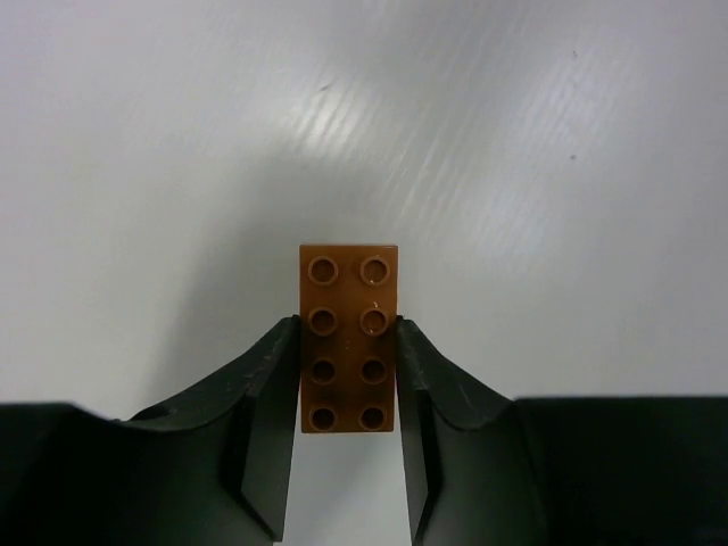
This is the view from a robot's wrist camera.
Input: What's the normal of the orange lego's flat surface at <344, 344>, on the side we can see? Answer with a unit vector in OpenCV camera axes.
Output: (0.04, 0.06, -1.00)
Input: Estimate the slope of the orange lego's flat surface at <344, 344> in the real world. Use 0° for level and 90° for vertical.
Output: 10 degrees
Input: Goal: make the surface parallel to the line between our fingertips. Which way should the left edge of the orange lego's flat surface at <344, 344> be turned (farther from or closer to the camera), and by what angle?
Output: Turn it 3 degrees farther from the camera
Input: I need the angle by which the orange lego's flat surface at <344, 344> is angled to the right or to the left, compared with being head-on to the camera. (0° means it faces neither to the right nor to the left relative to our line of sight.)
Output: 0 degrees
